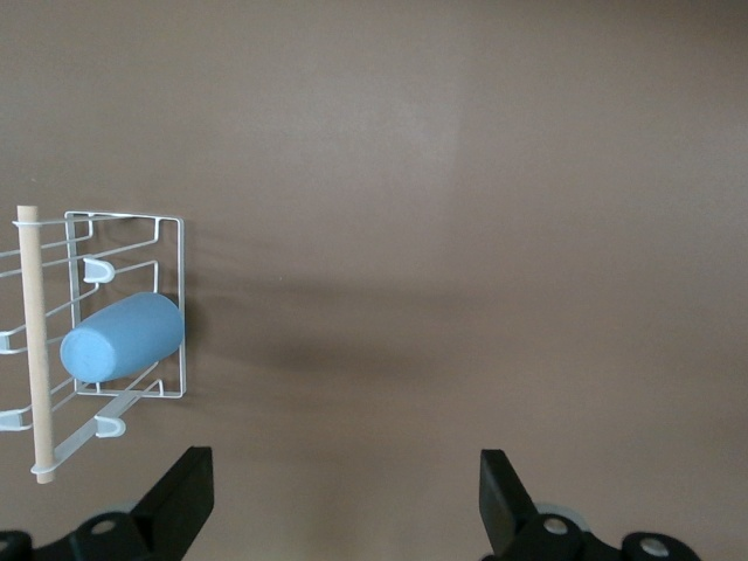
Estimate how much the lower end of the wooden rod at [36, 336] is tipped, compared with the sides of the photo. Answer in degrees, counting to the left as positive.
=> -4
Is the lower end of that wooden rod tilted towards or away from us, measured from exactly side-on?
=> Away.
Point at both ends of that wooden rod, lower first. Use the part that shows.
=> [45, 469] and [26, 205]
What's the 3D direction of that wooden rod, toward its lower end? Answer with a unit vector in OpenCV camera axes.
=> (-0.09, 0.97, 0.20)
